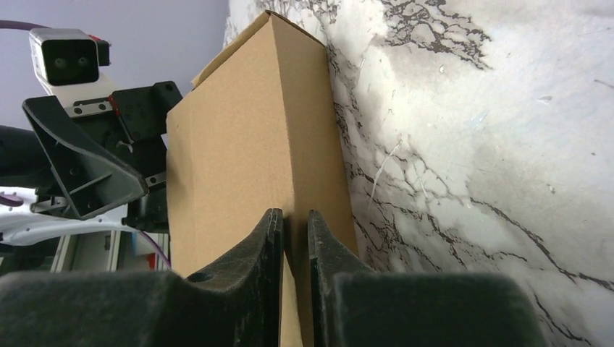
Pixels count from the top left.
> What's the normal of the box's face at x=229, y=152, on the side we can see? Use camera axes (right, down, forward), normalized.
[-0.72, -0.08, -0.69]
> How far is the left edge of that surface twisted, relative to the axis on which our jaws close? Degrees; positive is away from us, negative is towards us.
45
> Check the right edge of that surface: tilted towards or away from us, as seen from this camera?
towards us
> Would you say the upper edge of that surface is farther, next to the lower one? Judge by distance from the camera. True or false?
true
